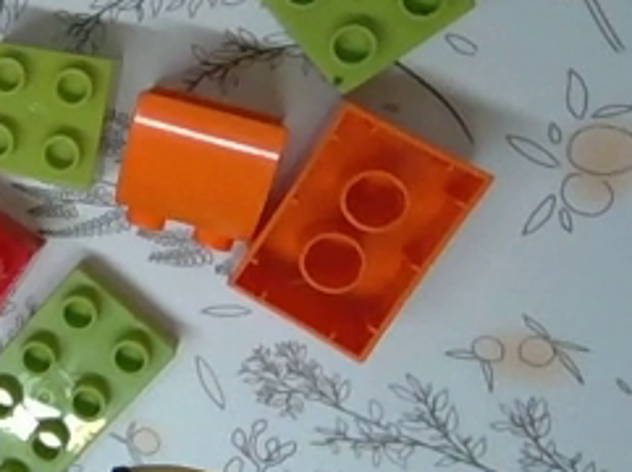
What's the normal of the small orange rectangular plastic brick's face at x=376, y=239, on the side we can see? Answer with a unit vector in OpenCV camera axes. [0.03, 0.07, -1.00]
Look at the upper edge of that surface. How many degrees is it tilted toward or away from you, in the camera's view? toward by 4°
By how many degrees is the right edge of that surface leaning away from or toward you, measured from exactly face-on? away by 5°
